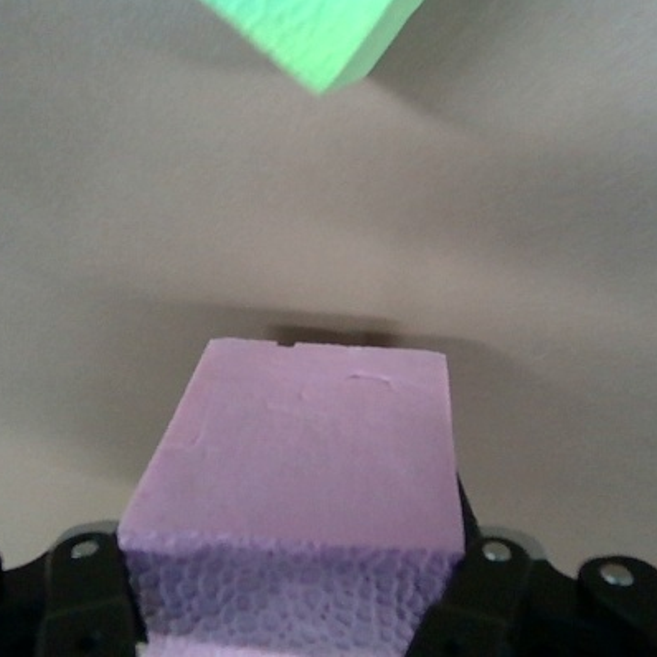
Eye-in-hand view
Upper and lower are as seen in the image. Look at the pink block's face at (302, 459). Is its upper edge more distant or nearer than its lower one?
more distant
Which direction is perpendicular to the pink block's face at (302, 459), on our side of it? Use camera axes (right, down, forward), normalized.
[0.03, -0.87, -0.50]
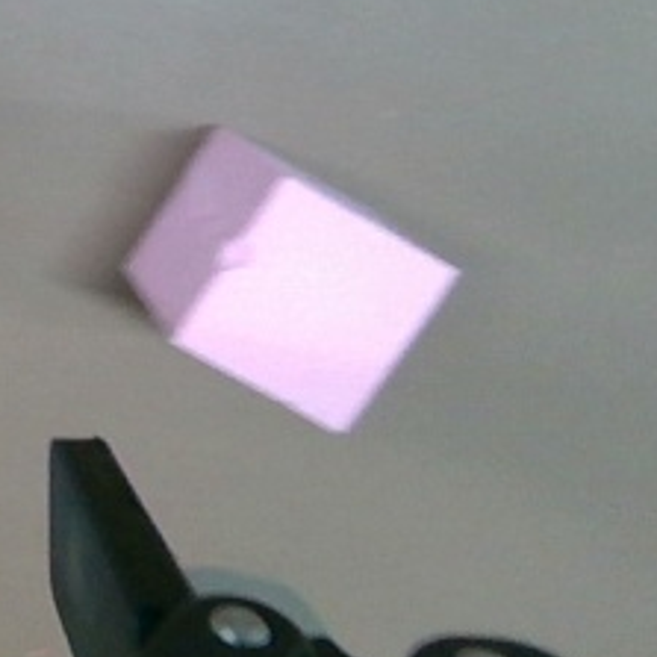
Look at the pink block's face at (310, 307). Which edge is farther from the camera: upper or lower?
lower
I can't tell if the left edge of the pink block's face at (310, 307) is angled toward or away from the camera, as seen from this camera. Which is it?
toward
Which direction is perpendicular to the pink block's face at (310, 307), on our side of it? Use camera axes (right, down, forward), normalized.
[0.35, 0.38, -0.85]
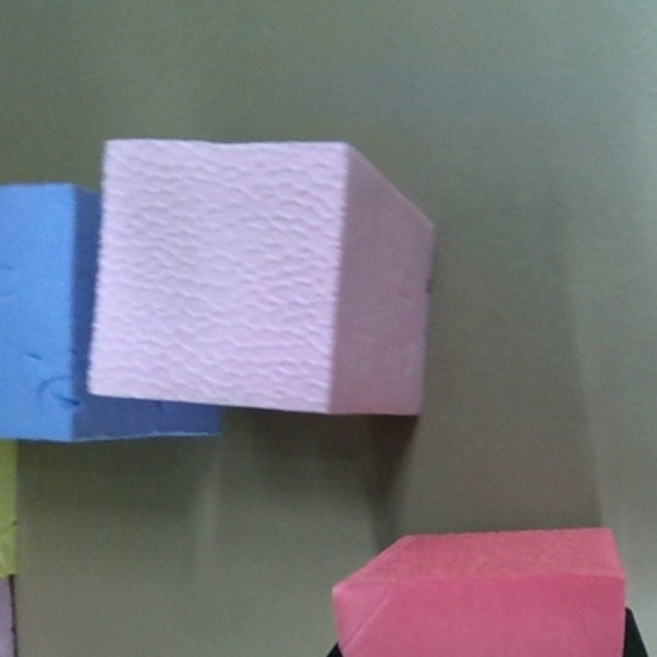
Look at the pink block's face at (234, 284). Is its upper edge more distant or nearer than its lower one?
more distant
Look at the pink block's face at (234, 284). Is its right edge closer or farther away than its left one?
closer
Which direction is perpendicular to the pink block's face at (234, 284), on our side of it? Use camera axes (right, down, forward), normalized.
[-0.43, -0.12, -0.90]
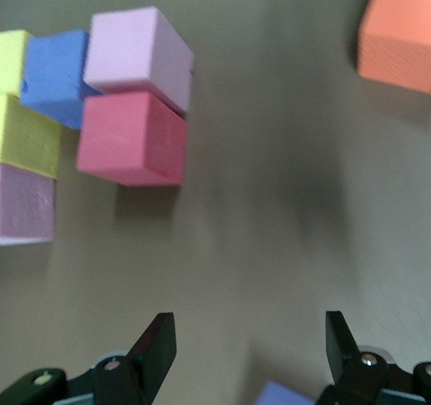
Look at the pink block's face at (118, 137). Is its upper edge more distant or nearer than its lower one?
more distant
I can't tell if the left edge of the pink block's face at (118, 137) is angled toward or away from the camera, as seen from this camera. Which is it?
away
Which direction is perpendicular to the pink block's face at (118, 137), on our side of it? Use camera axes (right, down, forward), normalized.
[-0.36, -0.15, -0.92]
